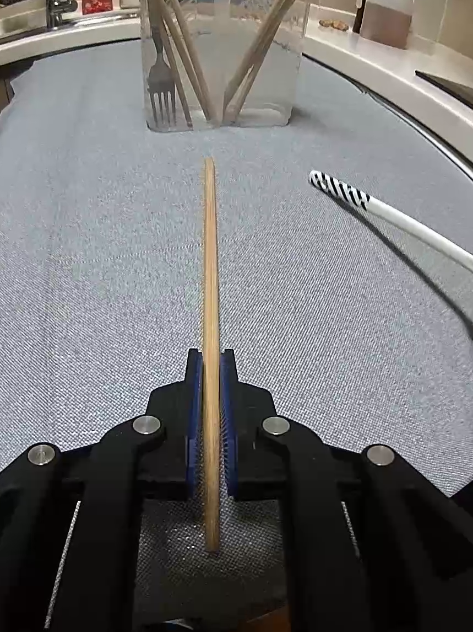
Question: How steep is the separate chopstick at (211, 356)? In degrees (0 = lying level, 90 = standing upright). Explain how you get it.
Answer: Ends: lower (213, 551); upper (209, 157)
Axis, upper to lower (right, down, forward): [0.06, 0.76, -0.64]
Up: [0.10, -0.55, -0.83]
Result: 7°.

